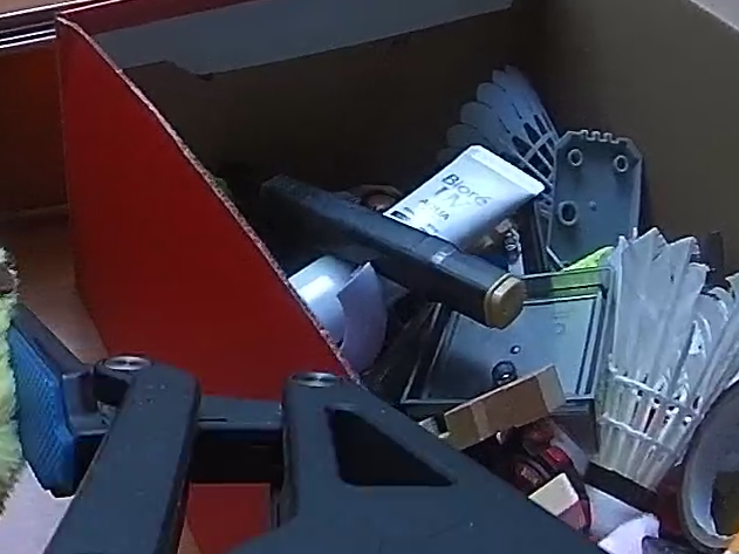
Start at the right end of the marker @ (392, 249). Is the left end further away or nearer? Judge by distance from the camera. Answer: Further away
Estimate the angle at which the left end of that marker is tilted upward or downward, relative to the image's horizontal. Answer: 26 degrees upward
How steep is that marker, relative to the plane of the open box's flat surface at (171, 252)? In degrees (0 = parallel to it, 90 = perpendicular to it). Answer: 6 degrees
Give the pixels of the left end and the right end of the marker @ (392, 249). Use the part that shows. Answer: (260, 187) and (521, 312)
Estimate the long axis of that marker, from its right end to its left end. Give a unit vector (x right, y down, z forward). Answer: (-0.67, -0.35, 0.65)
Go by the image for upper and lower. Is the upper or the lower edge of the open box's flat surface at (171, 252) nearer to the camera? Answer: The upper edge
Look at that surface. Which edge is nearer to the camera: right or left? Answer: The right edge
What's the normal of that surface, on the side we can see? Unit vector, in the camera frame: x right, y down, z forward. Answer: (-0.80, 0.25, -0.54)
